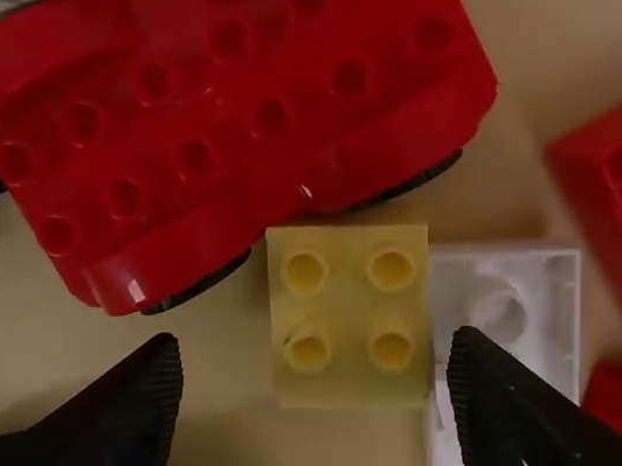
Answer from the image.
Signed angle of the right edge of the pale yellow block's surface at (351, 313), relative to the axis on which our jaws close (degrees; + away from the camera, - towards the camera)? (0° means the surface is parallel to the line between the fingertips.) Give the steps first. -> Normal (right, down, forward): [-0.07, 0.19, -0.98]
Line between the fingertips: [1.00, -0.01, -0.01]
Result: -3
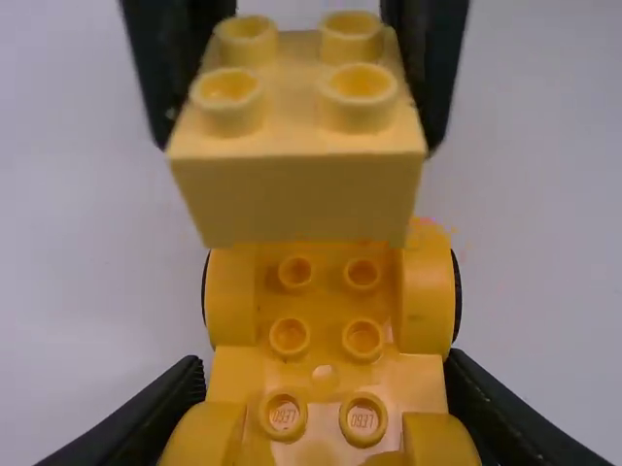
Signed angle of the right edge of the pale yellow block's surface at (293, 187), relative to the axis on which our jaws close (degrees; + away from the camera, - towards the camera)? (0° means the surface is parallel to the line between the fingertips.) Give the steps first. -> Normal (right, down, forward): [-0.01, 0.75, -0.67]
Line between the fingertips: [1.00, -0.01, -0.03]
Result: 0
